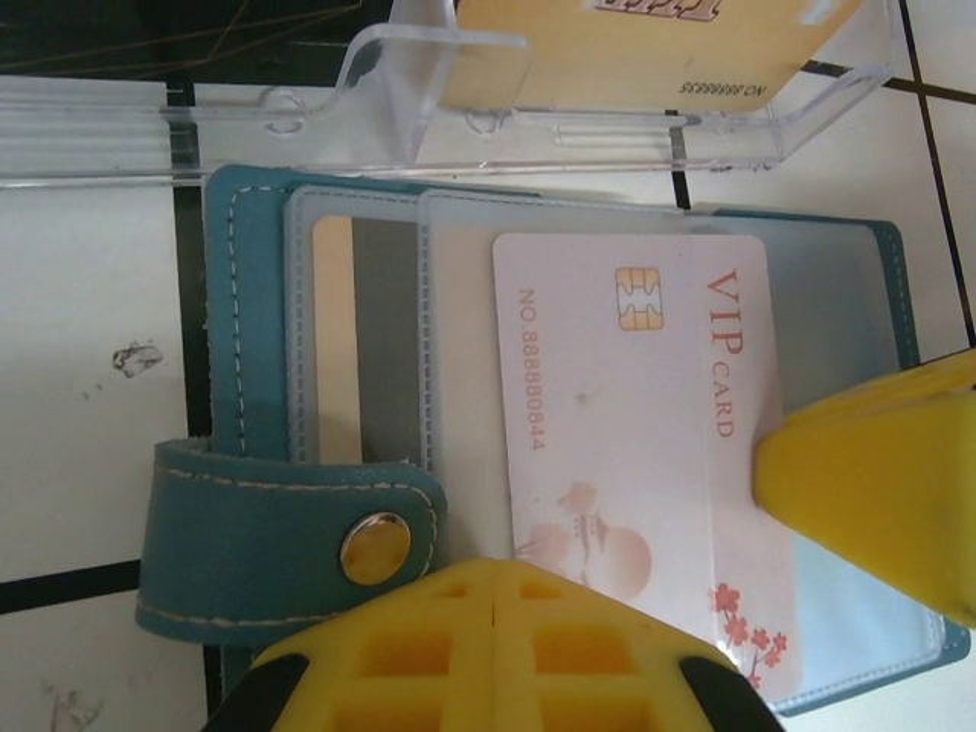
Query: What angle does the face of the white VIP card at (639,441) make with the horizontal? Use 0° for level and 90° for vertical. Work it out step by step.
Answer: Normal (right, down, forward): (0.35, -0.11, -0.93)
Up: (0.40, -0.15, -0.90)
Result: 4°
